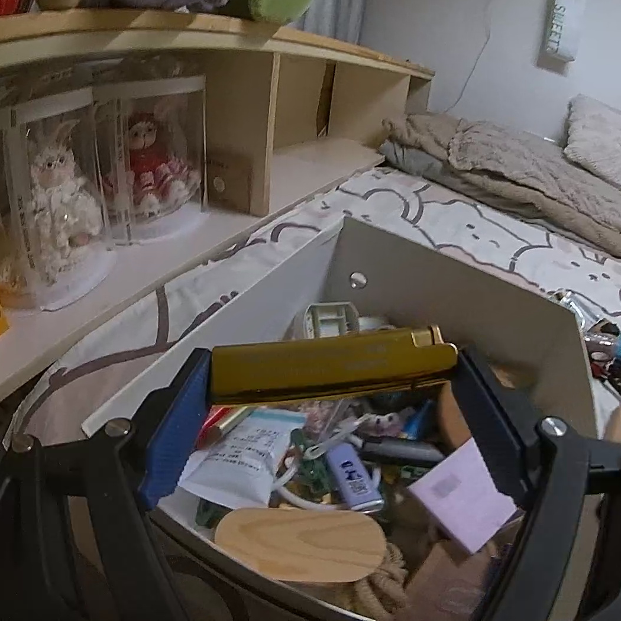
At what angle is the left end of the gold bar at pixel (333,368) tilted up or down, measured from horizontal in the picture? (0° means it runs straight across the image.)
Down by 6 degrees.

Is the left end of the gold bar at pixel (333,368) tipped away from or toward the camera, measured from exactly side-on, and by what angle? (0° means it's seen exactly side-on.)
0 degrees.

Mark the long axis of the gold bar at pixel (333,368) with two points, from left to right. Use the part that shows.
(208,376) and (457,351)

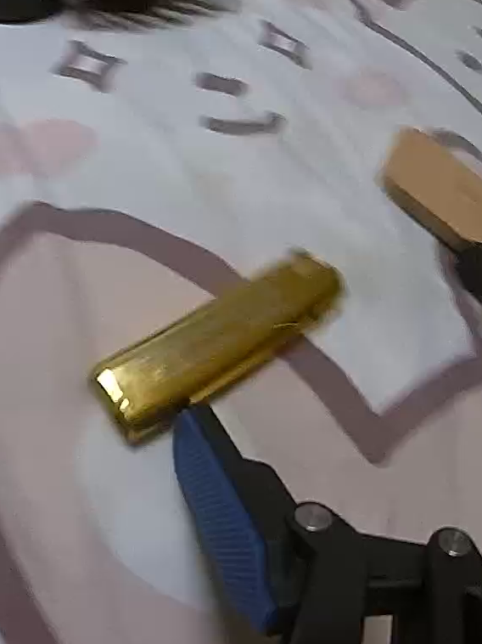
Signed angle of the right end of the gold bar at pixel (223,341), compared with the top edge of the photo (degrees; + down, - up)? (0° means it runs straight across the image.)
-32

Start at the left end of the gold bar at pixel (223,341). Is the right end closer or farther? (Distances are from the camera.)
Farther.

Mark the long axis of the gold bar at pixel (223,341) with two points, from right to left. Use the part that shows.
(336,266) and (105,410)

